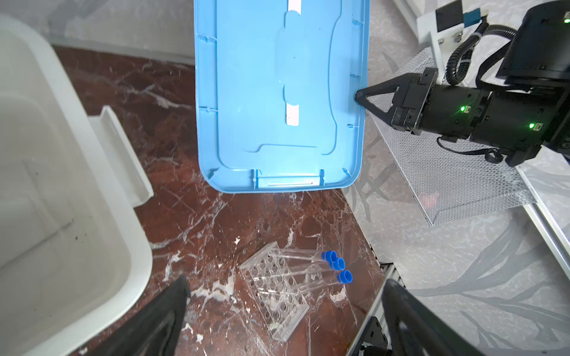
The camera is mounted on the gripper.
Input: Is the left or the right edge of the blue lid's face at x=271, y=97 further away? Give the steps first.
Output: Normal (right, down, forward): (0.43, 0.07, -0.90)
Result: right
